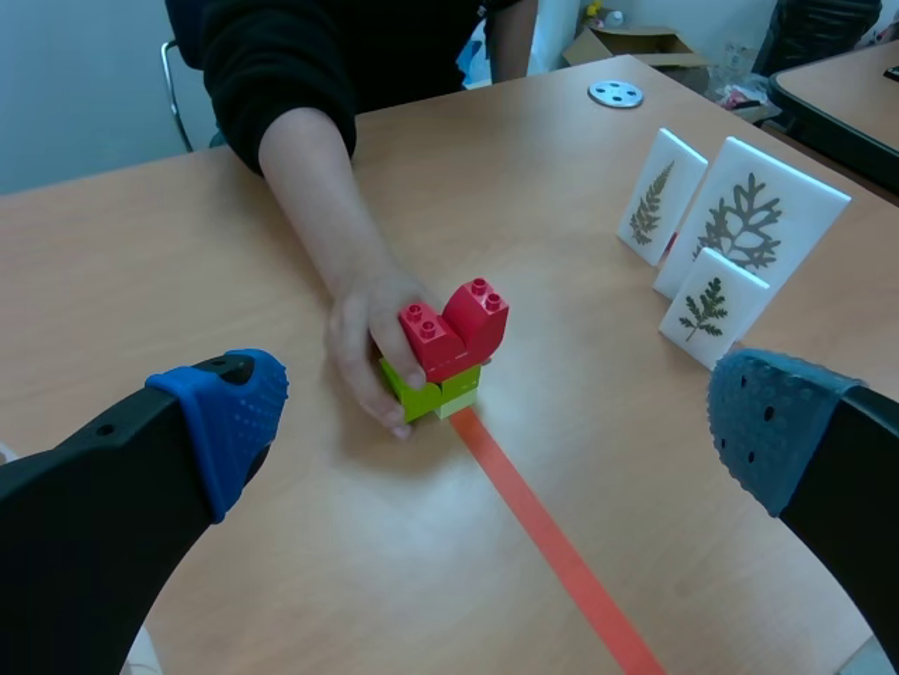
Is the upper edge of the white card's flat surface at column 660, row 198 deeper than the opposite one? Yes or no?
no
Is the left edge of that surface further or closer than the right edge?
further
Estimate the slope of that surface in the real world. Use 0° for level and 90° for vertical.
86 degrees
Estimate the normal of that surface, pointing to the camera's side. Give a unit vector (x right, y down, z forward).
x=-0.83, y=0.34, z=-0.45
